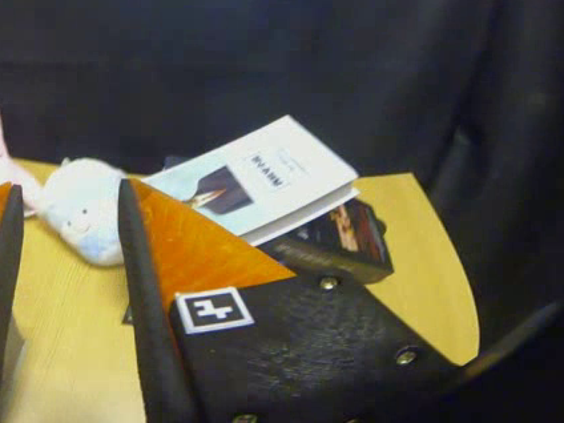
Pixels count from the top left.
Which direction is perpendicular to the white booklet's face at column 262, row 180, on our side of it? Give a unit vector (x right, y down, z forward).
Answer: [-0.16, -0.62, -0.77]
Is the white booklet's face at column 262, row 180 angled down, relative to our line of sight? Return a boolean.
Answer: false
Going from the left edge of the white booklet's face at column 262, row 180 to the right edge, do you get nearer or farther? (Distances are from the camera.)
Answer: nearer
